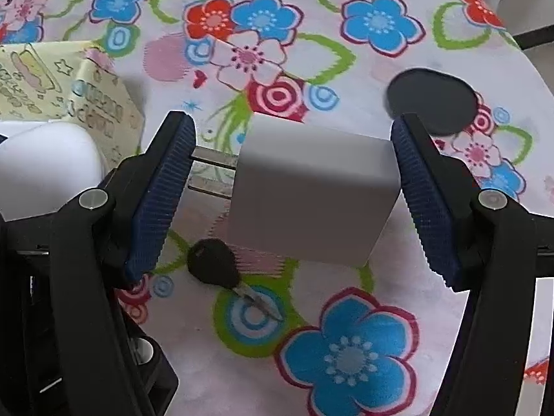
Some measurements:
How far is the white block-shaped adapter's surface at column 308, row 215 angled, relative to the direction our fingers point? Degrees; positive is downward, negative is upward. 3
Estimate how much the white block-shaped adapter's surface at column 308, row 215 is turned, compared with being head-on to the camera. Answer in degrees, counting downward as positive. 46
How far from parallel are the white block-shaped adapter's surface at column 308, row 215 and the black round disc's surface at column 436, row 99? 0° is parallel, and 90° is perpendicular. 62°
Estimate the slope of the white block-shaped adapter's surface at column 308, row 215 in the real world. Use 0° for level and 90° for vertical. 65°
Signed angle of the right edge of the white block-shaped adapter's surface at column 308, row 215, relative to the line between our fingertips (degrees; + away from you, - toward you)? -6
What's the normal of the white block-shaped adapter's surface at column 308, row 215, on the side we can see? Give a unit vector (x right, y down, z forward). x=-0.13, y=0.70, z=-0.70
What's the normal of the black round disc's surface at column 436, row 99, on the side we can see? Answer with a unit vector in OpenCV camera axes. x=-0.16, y=-0.30, z=-0.94
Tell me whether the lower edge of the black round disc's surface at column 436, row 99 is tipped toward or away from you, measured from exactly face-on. Toward me
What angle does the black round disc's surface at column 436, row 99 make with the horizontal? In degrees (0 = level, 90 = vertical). 5°
